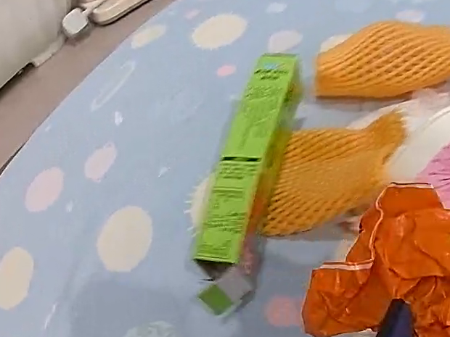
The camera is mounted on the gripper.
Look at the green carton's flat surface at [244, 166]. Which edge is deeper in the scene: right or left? left
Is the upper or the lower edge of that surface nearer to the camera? lower
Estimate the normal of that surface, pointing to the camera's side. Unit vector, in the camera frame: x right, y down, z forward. (-0.38, -0.56, -0.74)
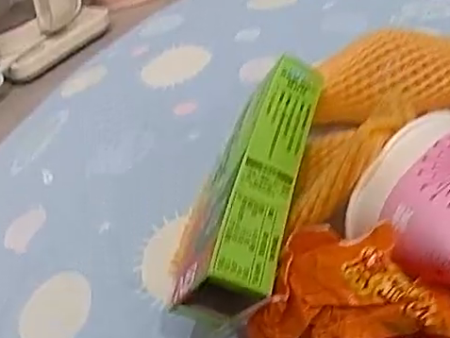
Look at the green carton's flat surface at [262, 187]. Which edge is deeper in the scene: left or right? right
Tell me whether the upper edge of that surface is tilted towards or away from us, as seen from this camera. away
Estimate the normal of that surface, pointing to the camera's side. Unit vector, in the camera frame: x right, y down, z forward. (0.32, -0.63, -0.71)
